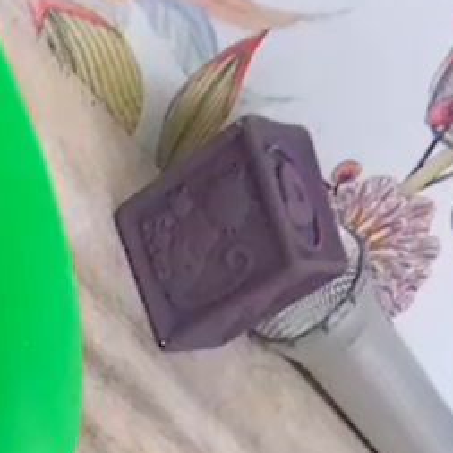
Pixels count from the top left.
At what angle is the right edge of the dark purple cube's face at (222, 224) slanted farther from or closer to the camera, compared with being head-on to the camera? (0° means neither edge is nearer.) 17° closer
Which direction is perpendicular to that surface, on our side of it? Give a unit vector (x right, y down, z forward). [-0.29, -0.02, -0.96]
